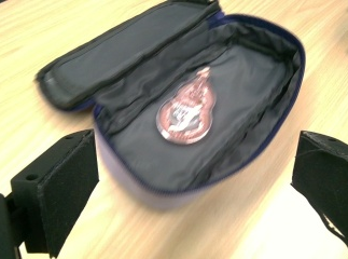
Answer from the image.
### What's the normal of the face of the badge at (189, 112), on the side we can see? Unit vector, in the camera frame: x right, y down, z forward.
x=0.00, y=-0.50, z=-0.87

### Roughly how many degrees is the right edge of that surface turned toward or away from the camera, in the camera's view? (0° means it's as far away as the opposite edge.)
Away from the camera by 4°

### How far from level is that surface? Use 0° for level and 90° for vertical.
1°

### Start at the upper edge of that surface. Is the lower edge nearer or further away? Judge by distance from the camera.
Nearer

